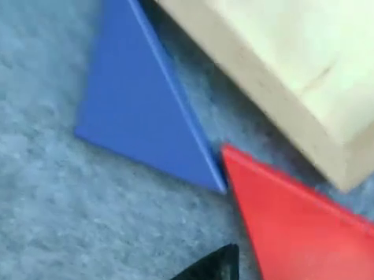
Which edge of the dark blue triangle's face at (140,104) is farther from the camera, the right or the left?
the left edge
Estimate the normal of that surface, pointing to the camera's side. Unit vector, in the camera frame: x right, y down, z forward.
(-0.17, 0.19, -0.97)
